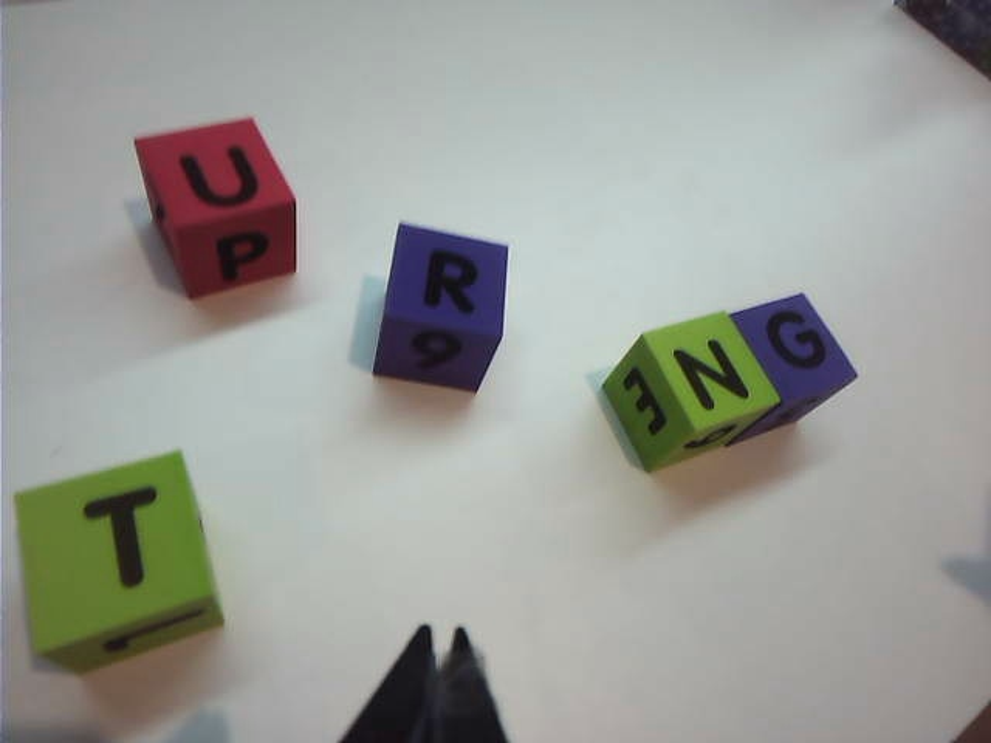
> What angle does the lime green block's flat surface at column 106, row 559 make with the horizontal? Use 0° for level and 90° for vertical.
1 deg
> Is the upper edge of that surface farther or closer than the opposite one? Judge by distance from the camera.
farther
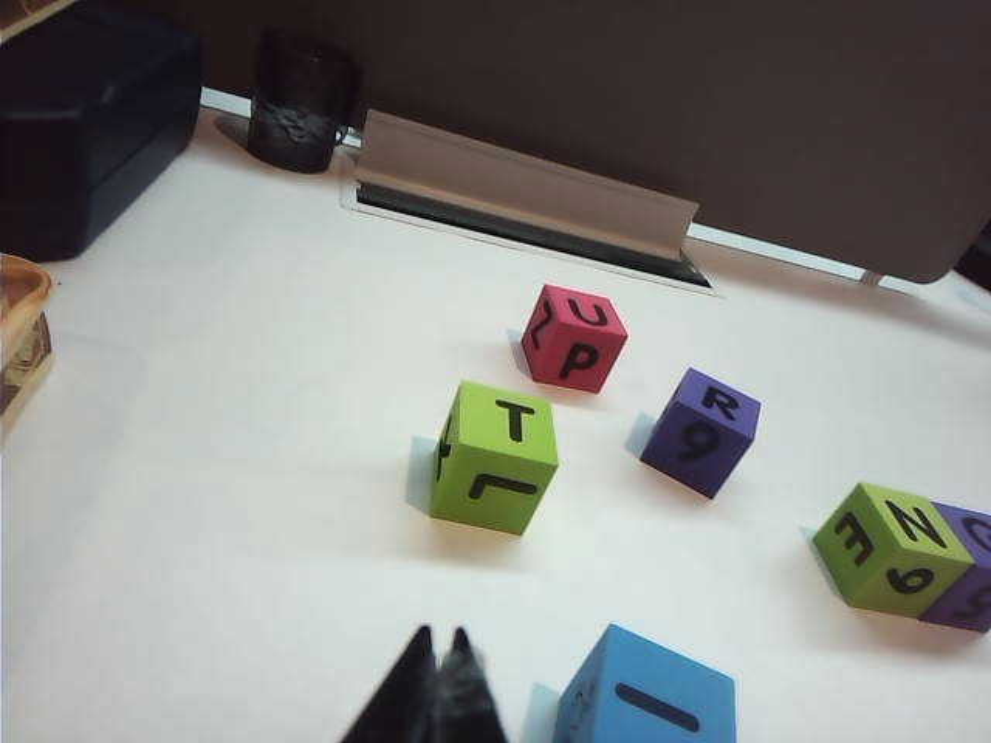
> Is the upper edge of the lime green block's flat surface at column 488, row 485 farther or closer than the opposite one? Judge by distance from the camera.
closer
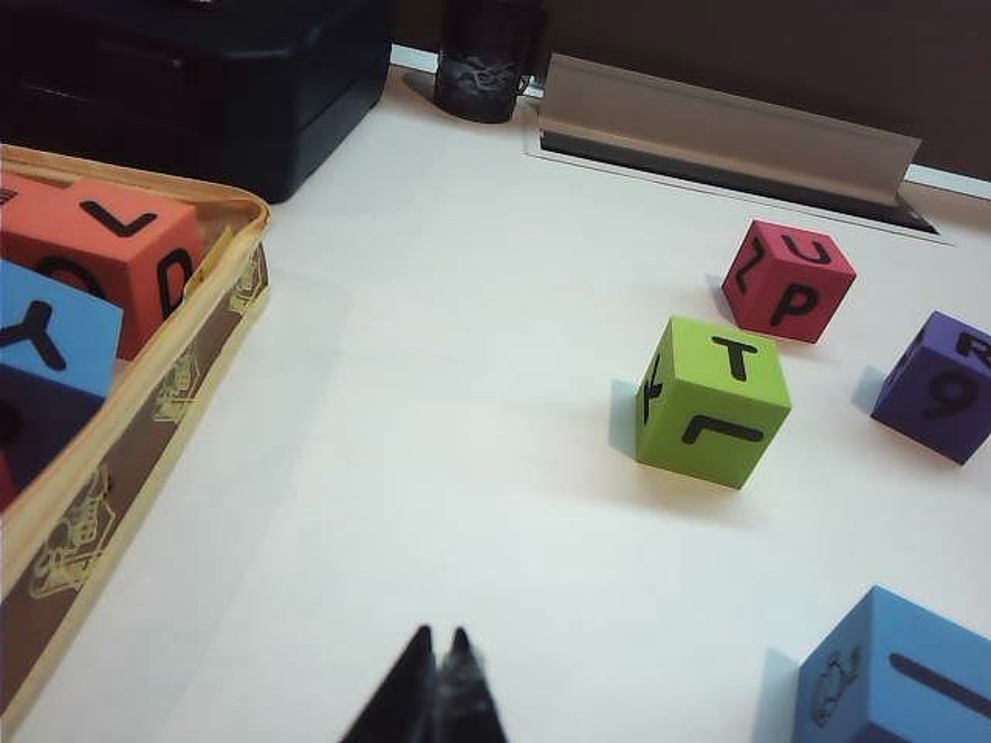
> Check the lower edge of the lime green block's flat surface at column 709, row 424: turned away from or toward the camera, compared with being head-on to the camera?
away
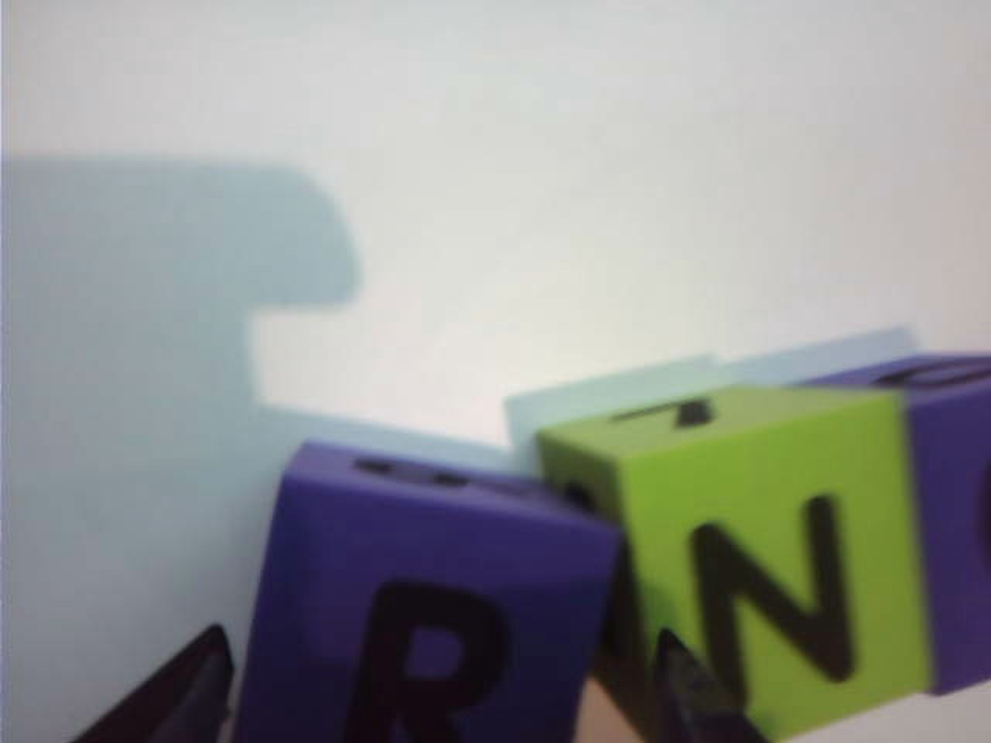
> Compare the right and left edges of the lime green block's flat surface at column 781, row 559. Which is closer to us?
left
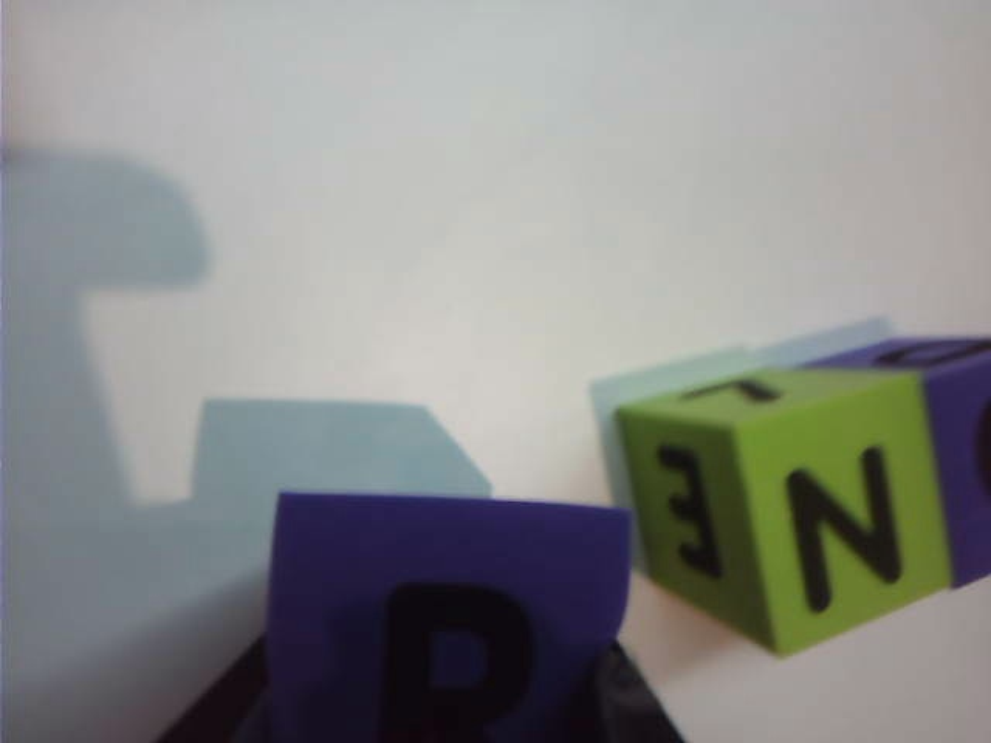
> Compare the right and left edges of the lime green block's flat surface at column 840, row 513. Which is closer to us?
left
